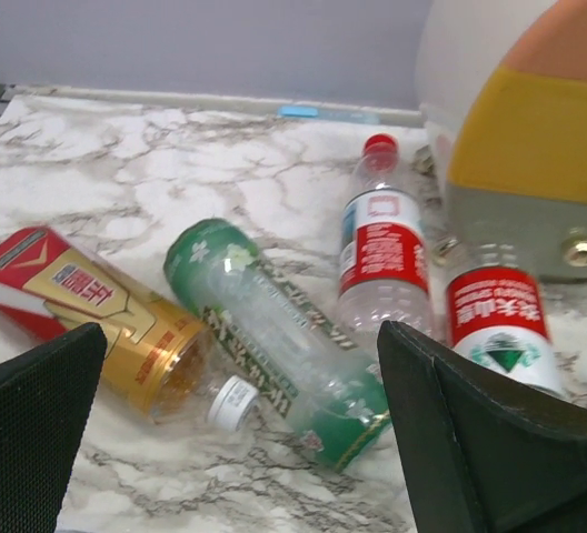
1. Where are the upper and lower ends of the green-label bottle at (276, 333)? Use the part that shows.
(185, 229) and (373, 444)
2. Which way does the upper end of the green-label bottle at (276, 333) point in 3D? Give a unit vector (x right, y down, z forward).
x=-0.63, y=-0.65, z=0.42
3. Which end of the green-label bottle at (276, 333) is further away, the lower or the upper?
The upper end
